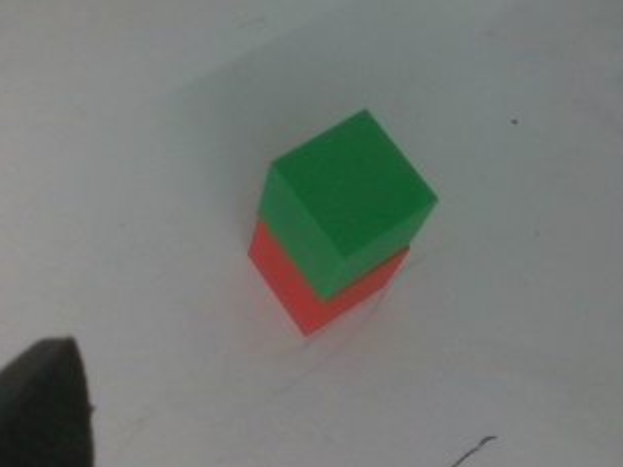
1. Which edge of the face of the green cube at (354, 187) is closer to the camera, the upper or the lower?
lower
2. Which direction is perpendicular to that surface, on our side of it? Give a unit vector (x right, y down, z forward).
(0.08, -0.31, -0.95)
